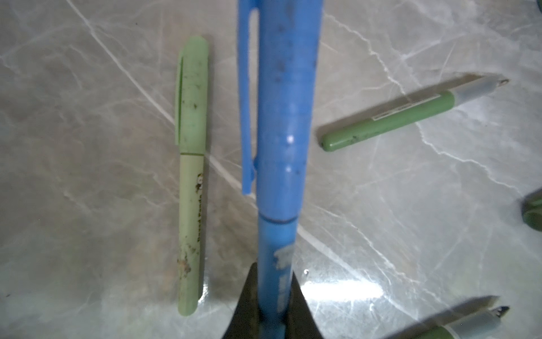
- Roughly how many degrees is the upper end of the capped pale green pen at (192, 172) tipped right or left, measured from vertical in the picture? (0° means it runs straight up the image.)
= 0°.
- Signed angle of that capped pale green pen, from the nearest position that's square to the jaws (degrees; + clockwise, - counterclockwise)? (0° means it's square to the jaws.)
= 0
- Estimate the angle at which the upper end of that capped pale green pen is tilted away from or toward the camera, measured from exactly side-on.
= Toward by 3°.
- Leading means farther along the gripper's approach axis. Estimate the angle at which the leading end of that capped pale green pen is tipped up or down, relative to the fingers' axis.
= Up by 64°.
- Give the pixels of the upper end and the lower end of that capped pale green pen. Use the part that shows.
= (191, 33) and (192, 314)
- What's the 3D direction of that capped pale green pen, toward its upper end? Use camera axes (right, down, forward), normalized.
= [0.00, -1.00, -0.02]
